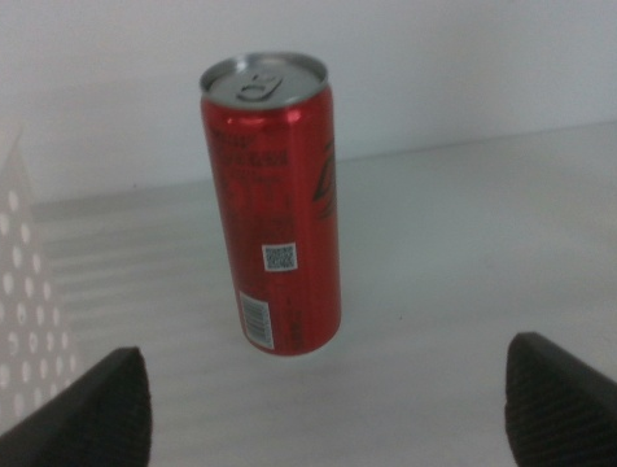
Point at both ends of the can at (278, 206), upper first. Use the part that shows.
(264, 52) and (292, 355)

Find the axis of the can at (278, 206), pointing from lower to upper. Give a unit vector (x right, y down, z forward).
x=-0.04, y=-0.79, z=-0.62

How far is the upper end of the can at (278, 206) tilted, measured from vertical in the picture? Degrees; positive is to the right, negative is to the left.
-5

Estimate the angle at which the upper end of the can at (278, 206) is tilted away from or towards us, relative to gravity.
2° towards.

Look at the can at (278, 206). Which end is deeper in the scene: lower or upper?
Lower.

